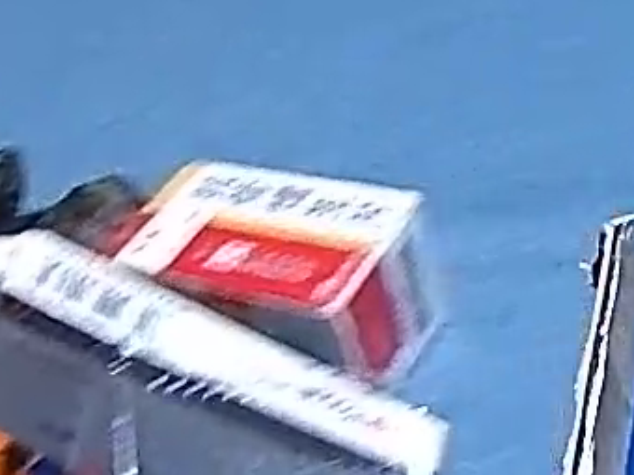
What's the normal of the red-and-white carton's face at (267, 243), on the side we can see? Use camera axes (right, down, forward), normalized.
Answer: [-0.19, -0.78, -0.60]
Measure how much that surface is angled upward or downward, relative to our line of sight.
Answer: 53° up
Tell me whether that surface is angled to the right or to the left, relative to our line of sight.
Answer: left
